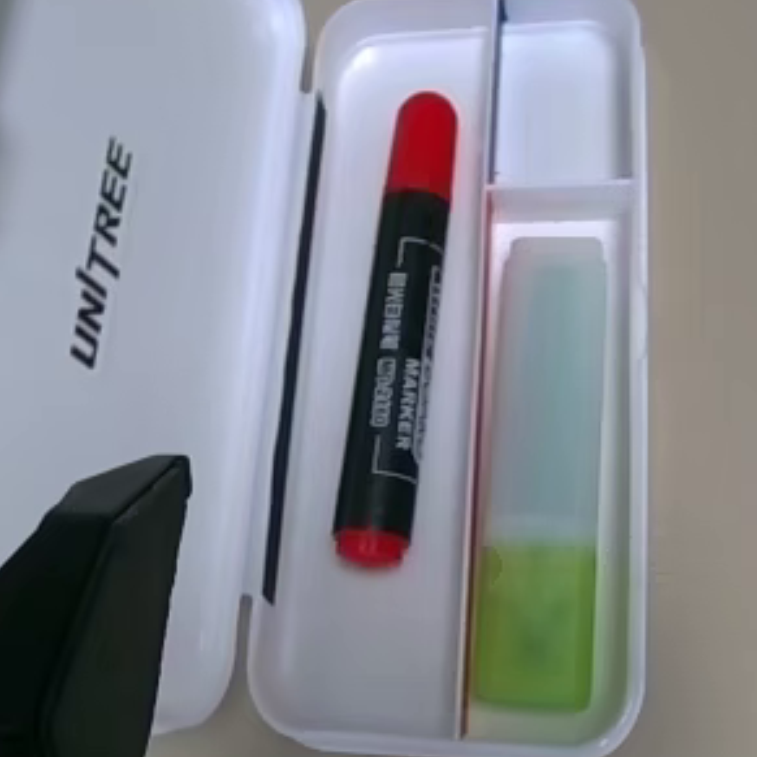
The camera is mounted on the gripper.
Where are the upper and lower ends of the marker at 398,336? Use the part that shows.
428,92 and 370,568
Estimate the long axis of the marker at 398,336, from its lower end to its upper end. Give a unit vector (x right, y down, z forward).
(0.12, -0.91, 0.39)
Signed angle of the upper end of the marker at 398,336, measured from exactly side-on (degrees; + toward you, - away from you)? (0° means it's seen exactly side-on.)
-27
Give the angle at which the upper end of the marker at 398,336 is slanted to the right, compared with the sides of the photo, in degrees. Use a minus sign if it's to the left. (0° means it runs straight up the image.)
7
